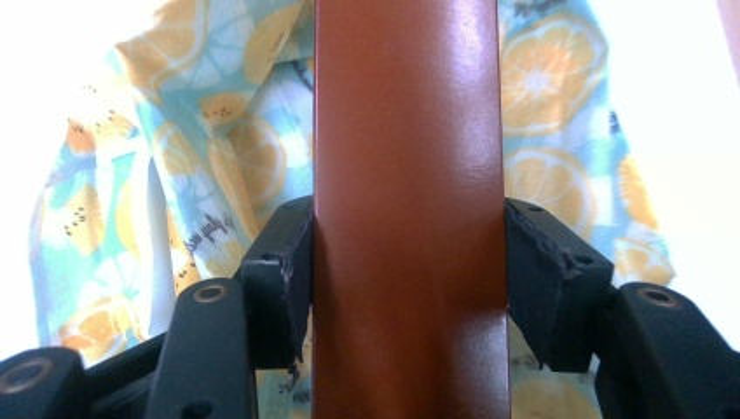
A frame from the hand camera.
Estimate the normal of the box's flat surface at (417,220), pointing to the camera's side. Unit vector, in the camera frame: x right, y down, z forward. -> x=0.05, y=-0.09, z=-0.99
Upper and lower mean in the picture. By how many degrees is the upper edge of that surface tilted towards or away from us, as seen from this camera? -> Away from us by 3 degrees
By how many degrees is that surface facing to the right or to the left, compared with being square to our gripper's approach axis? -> To the right by 3 degrees
